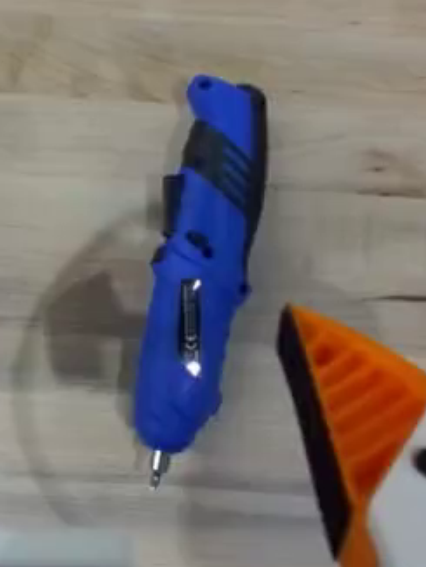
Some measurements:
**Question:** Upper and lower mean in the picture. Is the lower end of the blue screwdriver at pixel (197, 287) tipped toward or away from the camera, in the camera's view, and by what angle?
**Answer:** 1 degree toward the camera.

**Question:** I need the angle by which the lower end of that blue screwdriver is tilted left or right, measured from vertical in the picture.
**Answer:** 12 degrees left.

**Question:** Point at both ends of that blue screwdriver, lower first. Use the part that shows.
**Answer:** (155, 488) and (240, 80)

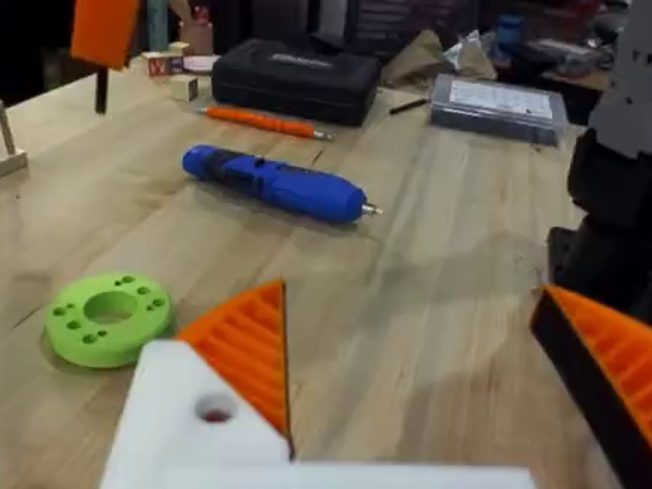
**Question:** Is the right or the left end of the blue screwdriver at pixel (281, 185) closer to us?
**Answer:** The right end.

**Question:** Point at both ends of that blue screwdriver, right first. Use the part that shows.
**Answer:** (377, 214) and (183, 154)

